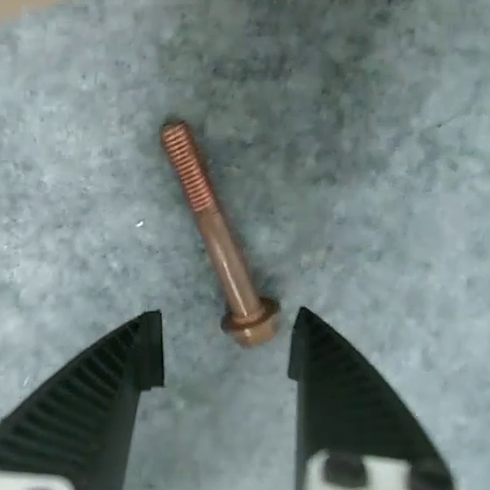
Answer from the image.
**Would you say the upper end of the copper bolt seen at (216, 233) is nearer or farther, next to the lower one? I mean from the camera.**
Nearer

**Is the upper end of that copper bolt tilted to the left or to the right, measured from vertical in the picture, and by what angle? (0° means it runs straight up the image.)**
22° to the left

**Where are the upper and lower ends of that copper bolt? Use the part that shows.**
(170, 122) and (261, 343)

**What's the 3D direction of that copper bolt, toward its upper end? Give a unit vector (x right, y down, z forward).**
(-0.35, -0.89, -0.29)

